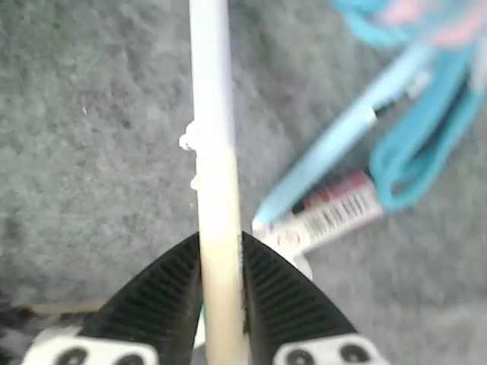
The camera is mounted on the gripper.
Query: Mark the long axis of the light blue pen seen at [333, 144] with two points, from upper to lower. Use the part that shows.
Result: [427, 43] and [254, 229]
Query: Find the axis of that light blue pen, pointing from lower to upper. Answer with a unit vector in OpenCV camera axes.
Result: x=0.60, y=-0.71, z=-0.36
